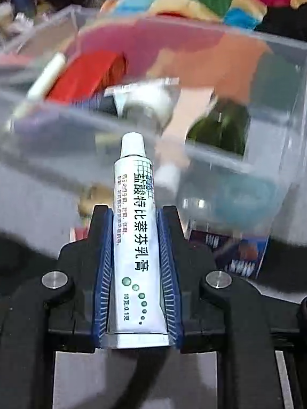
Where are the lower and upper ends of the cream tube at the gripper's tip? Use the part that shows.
x=136, y=334 and x=133, y=132
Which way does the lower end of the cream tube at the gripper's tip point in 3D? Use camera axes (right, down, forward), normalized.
[0.05, 0.87, -0.49]
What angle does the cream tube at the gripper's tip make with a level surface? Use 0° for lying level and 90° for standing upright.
6°
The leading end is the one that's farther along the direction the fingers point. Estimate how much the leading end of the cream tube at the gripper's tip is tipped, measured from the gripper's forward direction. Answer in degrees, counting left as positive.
1
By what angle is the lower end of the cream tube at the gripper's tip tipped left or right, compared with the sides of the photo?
right by 1°
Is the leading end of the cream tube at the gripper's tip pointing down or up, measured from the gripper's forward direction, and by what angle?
up by 34°
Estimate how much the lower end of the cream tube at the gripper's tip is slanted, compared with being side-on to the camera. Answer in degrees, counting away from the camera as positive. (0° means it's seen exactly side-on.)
-27
